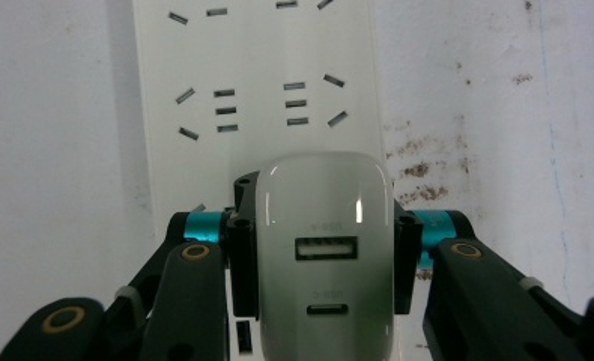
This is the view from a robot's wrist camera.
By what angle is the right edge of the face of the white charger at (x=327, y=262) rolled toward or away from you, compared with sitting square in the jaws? 2 deg toward
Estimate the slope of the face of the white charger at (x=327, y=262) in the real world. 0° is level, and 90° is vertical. 2 deg
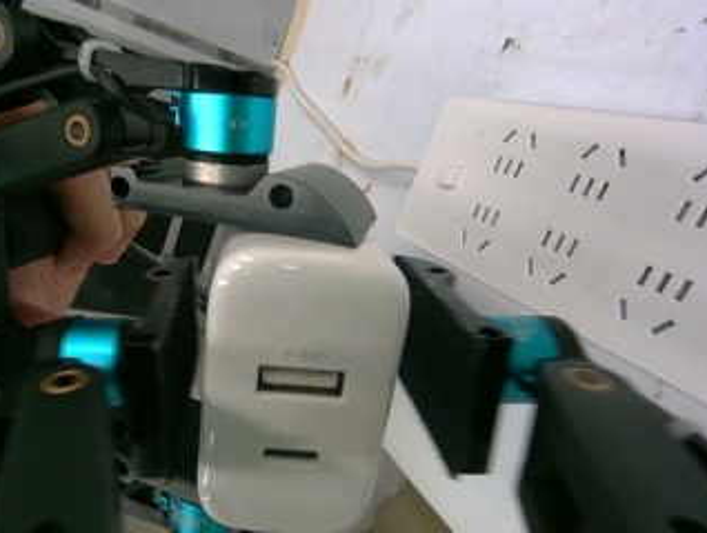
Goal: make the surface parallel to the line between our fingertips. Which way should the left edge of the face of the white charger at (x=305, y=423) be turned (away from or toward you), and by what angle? turn it 3 deg toward me
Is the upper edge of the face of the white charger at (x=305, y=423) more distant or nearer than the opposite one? nearer
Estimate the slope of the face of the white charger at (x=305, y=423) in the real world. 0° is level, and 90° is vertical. 69 deg
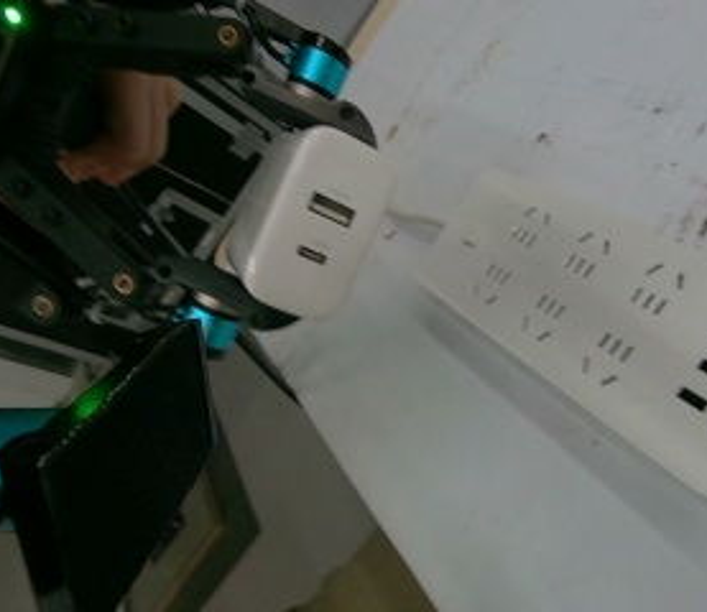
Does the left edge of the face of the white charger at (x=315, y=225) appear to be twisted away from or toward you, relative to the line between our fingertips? toward
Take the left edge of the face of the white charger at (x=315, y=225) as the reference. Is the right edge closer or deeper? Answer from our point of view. deeper
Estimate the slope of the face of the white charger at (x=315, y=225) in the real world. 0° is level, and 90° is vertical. 71 deg
